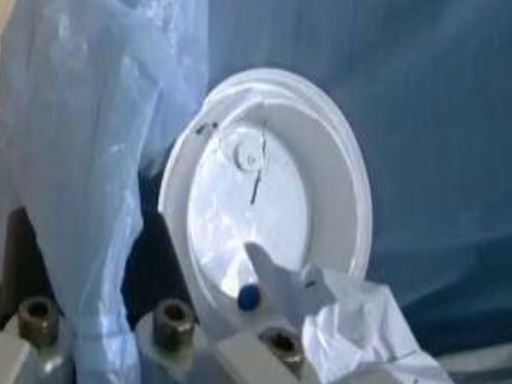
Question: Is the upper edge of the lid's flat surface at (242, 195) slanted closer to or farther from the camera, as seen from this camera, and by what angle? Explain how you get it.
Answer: Normal (right, down, forward): x=0.66, y=-0.02, z=-0.75
Result: farther from the camera by 1°

